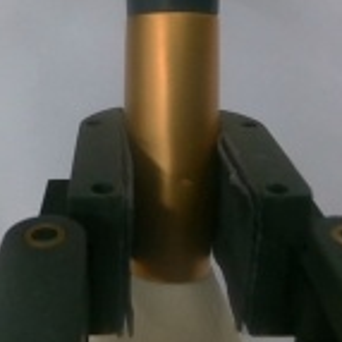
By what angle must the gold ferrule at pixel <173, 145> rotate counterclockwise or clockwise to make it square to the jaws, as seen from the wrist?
turn it clockwise by 1 degree
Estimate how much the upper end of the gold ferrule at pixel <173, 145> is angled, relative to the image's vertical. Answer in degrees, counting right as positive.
0
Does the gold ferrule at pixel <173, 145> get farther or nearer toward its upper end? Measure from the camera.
nearer
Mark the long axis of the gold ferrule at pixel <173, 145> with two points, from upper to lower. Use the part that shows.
<174, 13> and <172, 280>
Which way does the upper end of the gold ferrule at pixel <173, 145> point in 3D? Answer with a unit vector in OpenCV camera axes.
(0.01, -0.96, -0.30)
